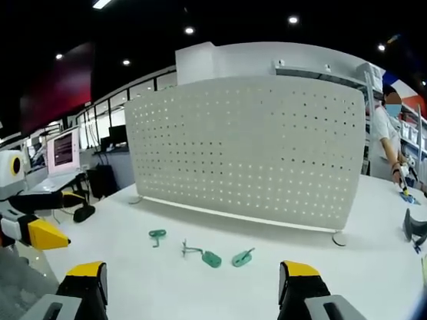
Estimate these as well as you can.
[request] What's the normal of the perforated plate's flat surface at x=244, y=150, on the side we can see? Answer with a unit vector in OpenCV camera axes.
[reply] x=-0.37, y=0.23, z=-0.90
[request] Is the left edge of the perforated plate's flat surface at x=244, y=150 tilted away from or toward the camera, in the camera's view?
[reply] away
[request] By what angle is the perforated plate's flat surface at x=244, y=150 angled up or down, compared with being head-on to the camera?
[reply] 10° down
